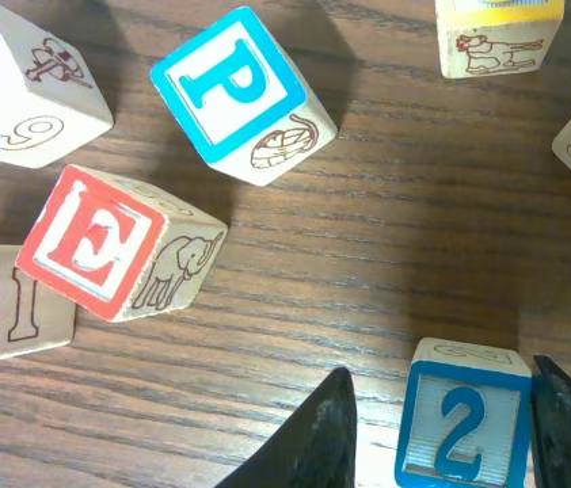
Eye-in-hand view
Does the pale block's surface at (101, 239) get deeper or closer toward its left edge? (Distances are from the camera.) deeper
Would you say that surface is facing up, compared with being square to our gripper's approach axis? yes
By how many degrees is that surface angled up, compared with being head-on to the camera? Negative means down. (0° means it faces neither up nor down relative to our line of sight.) 4
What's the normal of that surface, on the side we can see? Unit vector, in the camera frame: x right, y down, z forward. [-0.35, -0.04, -0.94]
